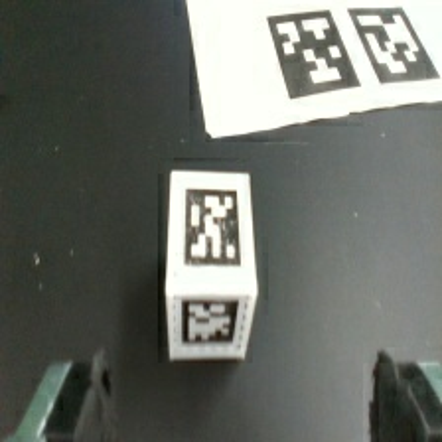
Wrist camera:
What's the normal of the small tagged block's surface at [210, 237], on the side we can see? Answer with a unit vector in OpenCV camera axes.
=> [0.08, -0.62, -0.78]
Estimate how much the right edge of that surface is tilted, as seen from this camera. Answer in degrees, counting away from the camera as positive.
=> 3
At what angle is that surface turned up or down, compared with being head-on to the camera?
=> Up by 37 degrees
